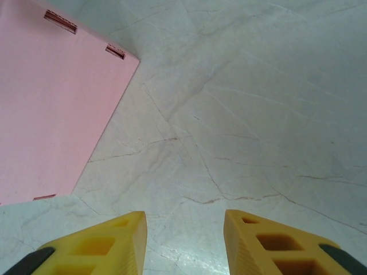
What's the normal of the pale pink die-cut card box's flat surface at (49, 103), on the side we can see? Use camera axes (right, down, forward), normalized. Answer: (0.74, 0.57, -0.36)
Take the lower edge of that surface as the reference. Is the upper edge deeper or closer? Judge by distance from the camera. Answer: Closer
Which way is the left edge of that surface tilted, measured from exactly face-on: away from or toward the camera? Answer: Toward
